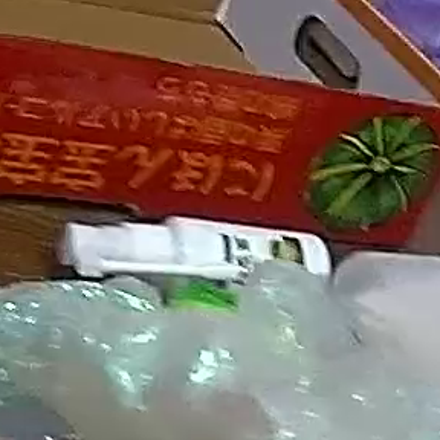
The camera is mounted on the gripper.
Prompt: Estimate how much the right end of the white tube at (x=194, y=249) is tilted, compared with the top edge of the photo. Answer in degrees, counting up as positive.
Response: 2

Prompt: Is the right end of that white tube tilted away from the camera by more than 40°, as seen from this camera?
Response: No.

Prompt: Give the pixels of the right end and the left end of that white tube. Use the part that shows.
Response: (x=330, y=245) and (x=57, y=254)

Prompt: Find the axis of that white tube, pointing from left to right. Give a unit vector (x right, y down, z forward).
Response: [0.91, -0.02, 0.42]

